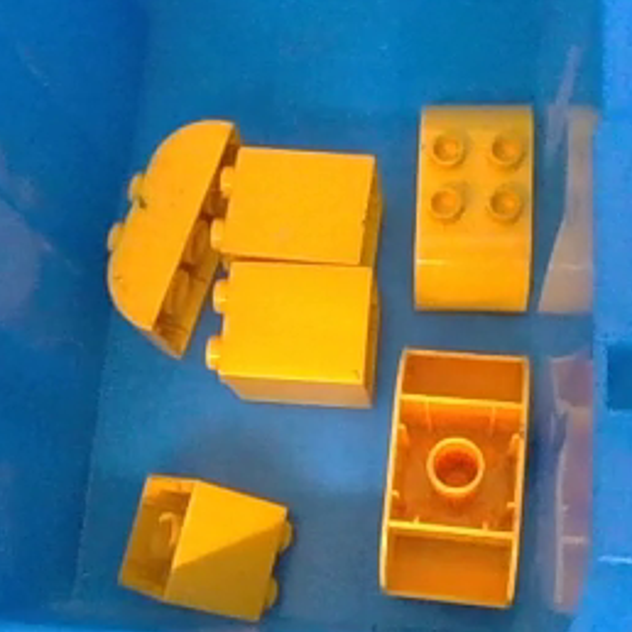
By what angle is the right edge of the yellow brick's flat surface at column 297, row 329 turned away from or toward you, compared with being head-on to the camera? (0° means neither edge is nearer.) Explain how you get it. Normal (right, down, forward): (-0.15, -0.30, -0.94)
Result: 10 degrees toward.
